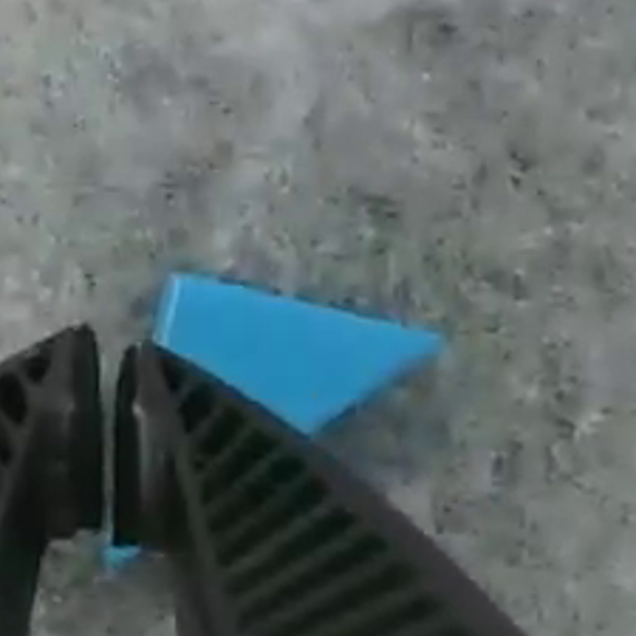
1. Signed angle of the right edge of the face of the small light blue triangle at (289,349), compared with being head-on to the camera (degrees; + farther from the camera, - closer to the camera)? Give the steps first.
Normal (right, down, forward): (0.27, -0.13, -0.96)
Result: 14
